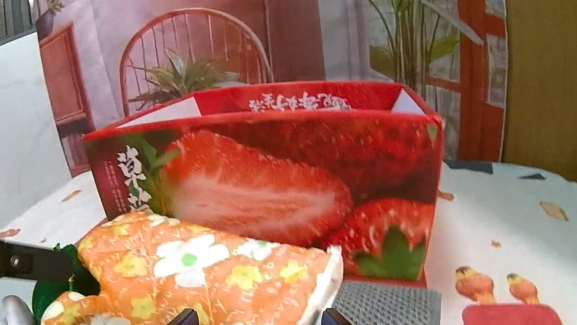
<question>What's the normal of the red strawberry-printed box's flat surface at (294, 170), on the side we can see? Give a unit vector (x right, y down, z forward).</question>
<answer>[-0.25, 0.34, -0.91]</answer>
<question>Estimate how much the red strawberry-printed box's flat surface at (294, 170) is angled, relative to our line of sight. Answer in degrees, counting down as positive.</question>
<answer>22</answer>
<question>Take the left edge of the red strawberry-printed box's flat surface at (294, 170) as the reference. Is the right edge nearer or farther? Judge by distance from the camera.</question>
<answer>nearer</answer>
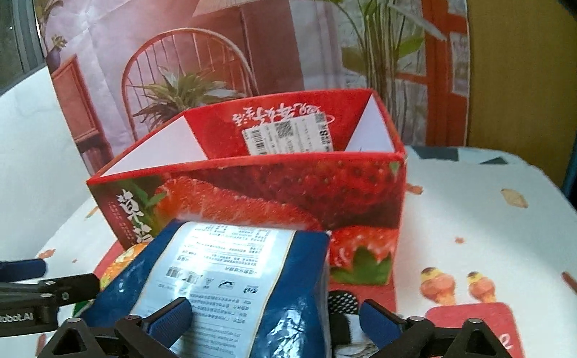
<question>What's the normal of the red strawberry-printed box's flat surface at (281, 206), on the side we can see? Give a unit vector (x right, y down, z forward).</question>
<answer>[-0.20, 0.50, -0.84]</answer>
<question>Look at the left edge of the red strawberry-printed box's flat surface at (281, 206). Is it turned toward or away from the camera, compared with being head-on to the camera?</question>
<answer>away</answer>
